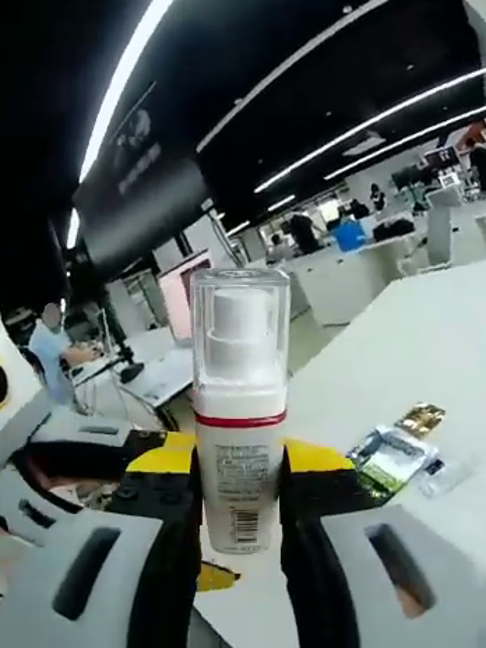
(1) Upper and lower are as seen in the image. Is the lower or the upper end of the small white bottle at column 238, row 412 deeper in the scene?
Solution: the lower end
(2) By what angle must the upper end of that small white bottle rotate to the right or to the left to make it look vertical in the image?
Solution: turn it to the right by 1°
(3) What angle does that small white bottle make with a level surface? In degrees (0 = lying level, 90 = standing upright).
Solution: 66°
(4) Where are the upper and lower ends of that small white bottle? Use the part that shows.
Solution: column 237, row 269 and column 240, row 553
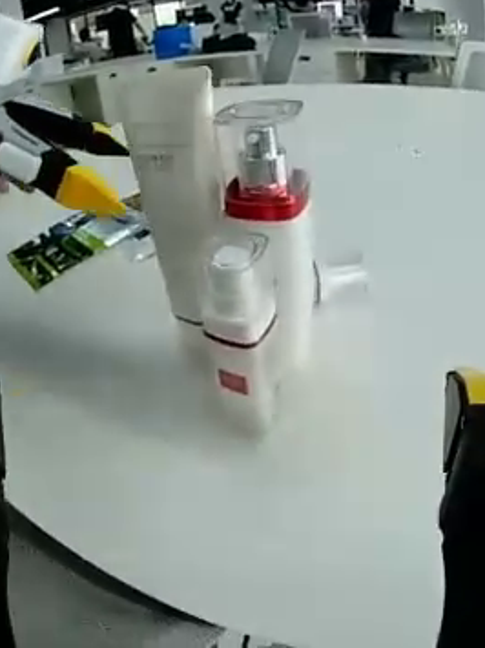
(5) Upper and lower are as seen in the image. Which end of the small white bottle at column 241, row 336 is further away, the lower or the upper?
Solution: the lower end
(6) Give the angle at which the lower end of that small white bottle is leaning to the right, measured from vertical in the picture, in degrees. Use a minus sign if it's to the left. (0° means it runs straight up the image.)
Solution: 6
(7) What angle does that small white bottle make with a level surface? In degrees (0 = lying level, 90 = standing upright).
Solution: 85°
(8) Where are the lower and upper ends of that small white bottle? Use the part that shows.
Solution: column 251, row 434 and column 230, row 236
